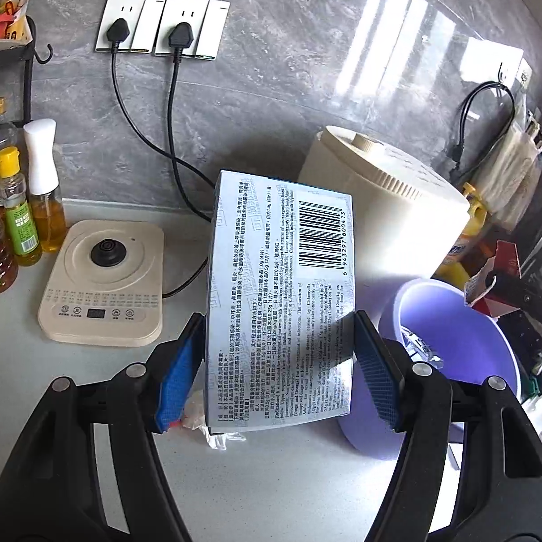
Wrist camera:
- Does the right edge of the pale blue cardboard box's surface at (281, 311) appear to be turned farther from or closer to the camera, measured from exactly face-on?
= farther
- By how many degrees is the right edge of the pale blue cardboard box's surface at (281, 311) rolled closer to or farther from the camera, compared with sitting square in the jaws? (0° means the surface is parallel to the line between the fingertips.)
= farther by 18°
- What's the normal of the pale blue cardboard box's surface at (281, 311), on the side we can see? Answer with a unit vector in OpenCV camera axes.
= [0.31, -0.11, -0.95]
